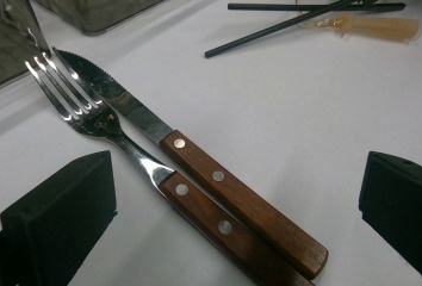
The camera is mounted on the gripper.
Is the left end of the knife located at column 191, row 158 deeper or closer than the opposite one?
Deeper.
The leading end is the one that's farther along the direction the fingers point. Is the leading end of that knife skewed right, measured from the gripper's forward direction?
No.
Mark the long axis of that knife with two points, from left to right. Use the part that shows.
column 57, row 45 and column 322, row 268
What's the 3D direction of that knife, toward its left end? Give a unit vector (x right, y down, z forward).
[-0.74, -0.58, 0.35]
